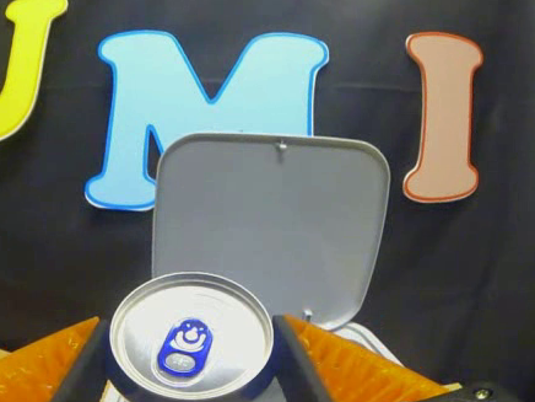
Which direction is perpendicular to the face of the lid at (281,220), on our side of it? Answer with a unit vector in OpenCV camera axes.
(0.12, 0.29, -0.95)
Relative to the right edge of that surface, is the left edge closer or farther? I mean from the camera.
closer
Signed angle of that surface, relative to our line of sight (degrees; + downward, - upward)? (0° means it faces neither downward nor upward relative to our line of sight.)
20
